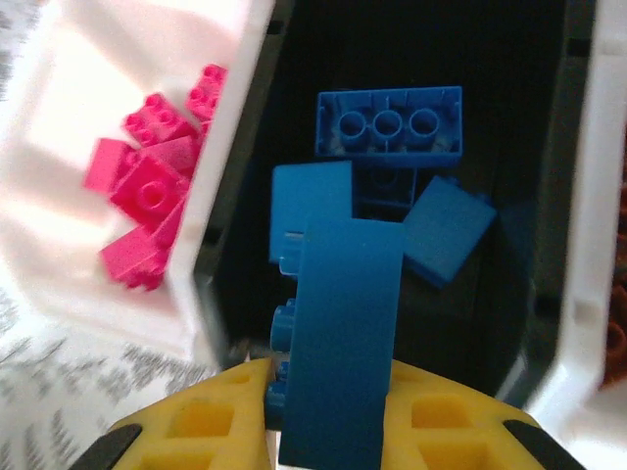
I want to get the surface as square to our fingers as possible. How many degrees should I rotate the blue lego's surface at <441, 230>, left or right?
Turn it 13° right
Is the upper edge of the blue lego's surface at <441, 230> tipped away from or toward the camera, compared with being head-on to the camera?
Away from the camera
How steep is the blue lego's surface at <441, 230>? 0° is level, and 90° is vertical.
2°
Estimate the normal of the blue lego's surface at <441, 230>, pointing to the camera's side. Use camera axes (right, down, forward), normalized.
[-0.20, -0.19, -0.96]
